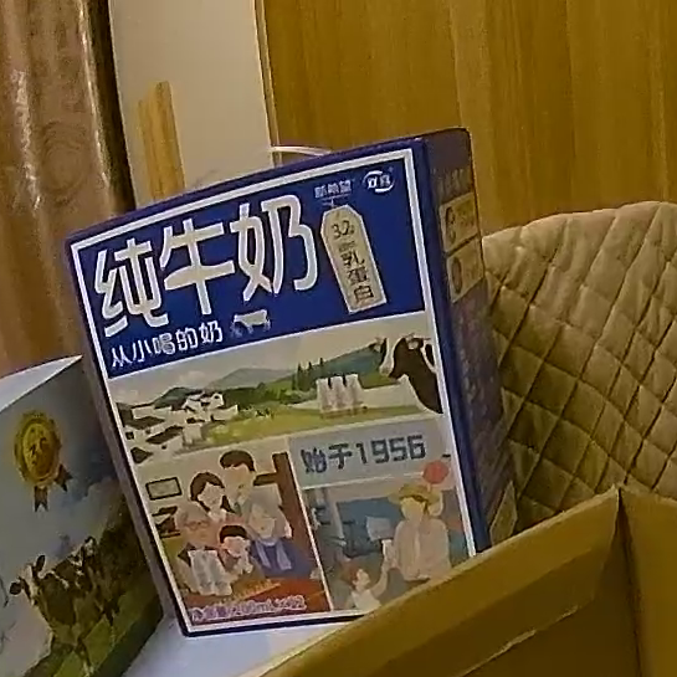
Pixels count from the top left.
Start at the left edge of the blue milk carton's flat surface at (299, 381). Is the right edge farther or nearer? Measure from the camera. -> Nearer.
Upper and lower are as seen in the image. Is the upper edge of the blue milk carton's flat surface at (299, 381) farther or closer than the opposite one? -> Closer.
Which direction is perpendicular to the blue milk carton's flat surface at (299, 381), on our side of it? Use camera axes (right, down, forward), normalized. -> [-0.34, 0.27, -0.90]
